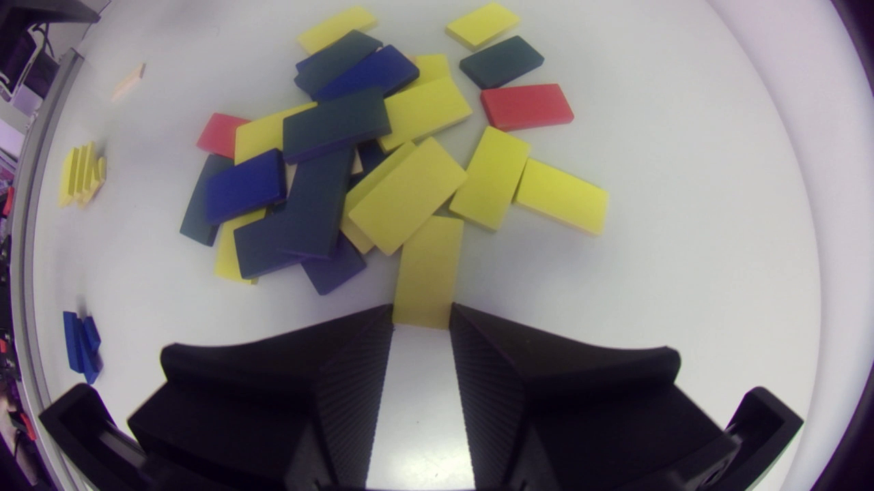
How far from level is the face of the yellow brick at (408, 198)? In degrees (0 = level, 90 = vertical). 13°
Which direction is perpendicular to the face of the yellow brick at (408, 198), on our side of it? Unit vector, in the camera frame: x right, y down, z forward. [0.19, 0.01, -0.98]
